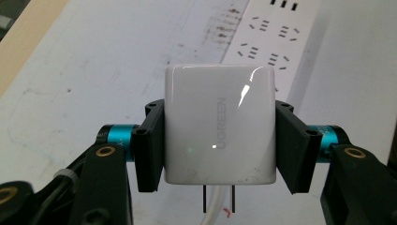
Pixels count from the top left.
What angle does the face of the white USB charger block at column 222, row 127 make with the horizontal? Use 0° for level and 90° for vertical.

13 degrees

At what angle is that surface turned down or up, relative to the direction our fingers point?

up by 23 degrees

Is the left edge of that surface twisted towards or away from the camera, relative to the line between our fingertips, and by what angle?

away by 2 degrees

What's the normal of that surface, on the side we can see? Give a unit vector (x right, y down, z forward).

x=-0.04, y=-0.07, z=-1.00

